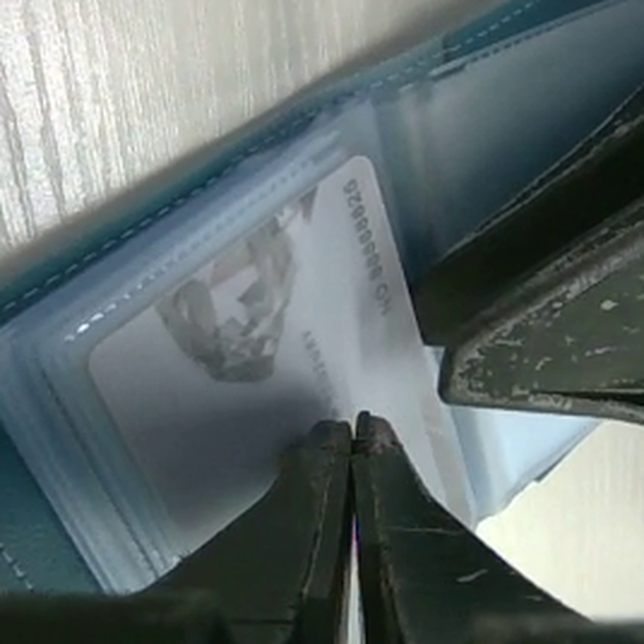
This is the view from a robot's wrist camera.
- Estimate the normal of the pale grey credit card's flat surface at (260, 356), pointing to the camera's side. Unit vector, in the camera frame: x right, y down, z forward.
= [0.59, 0.26, -0.77]
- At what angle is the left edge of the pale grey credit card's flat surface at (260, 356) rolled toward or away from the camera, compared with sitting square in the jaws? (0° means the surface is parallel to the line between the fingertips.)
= 38° toward
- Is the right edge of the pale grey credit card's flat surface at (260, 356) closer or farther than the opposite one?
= Farther
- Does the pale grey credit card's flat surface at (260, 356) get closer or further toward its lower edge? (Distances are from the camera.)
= Further
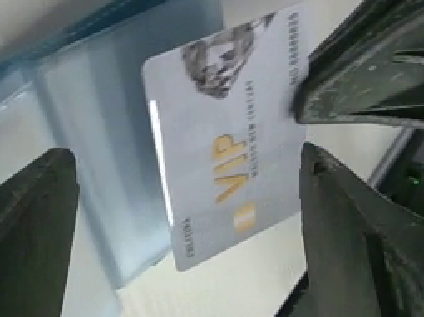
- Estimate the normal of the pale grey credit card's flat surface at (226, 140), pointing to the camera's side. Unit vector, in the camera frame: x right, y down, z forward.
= [0.49, 0.53, -0.69]
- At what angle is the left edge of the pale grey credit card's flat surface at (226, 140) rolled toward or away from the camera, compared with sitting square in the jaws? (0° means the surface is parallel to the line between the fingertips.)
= 28° toward
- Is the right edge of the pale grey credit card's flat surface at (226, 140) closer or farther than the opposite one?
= Farther
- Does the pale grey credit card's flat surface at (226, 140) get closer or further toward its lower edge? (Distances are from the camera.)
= Further
